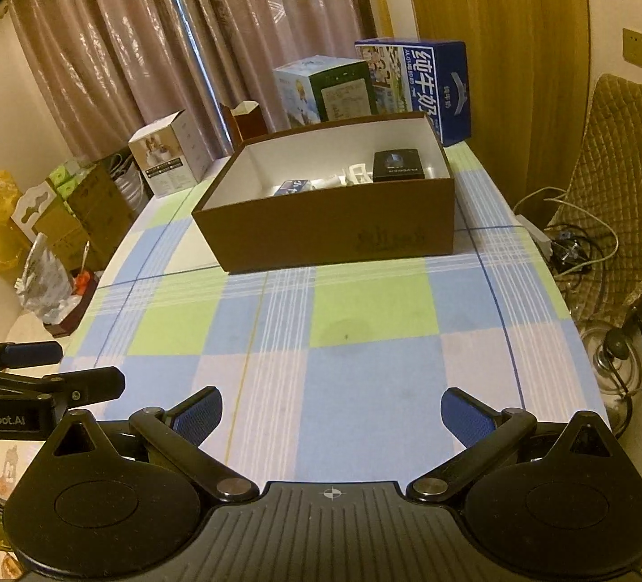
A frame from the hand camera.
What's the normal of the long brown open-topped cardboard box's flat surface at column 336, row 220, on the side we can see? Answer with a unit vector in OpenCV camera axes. (-0.12, 0.76, -0.64)
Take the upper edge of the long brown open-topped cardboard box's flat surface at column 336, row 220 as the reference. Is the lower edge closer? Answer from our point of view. no
